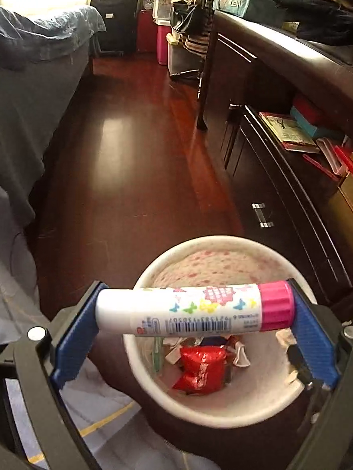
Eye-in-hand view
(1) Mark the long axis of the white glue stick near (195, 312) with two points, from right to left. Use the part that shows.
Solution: (294, 304) and (95, 310)
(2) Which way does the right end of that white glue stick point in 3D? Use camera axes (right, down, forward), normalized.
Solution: (1.00, -0.02, -0.06)
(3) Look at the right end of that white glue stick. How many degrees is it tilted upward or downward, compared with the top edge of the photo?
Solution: upward by 2 deg
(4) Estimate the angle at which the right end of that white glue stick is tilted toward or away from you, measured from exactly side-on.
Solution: 0 deg
